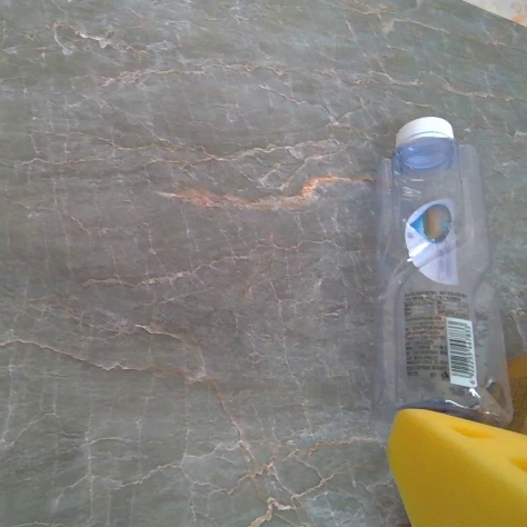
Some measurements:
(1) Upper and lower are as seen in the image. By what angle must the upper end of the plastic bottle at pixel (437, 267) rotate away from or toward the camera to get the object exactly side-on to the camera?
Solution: turn it toward the camera by 33°
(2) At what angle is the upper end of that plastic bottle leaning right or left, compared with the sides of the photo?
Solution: left by 3°
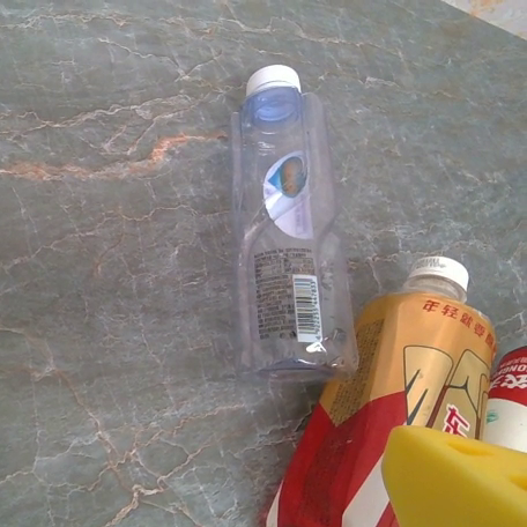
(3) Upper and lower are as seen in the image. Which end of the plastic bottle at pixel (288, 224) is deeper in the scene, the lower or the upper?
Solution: the upper end
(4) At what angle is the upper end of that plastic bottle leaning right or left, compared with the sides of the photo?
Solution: left by 5°
